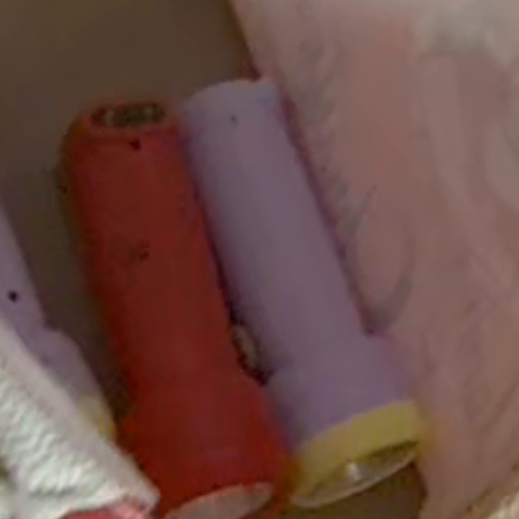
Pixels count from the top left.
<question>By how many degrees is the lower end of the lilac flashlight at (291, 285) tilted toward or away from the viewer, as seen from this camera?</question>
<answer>19 deg toward</answer>
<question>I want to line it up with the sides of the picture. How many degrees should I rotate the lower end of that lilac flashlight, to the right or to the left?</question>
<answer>turn it 21 deg left</answer>
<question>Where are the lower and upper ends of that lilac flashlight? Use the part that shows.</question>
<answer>(370, 487) and (213, 84)</answer>
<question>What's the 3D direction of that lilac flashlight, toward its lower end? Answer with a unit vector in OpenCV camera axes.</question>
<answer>(0.36, 0.87, -0.33)</answer>
